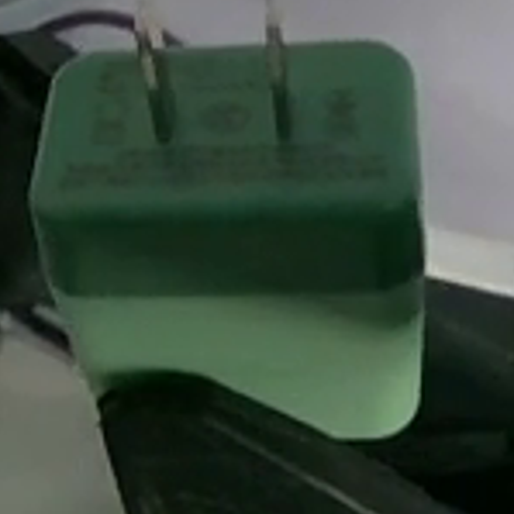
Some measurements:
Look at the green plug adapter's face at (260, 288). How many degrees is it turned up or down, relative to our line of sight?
51 degrees down
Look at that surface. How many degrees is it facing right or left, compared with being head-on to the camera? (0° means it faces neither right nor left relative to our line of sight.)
3 degrees left
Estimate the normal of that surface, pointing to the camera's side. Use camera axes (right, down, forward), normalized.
x=-0.03, y=0.76, z=-0.65
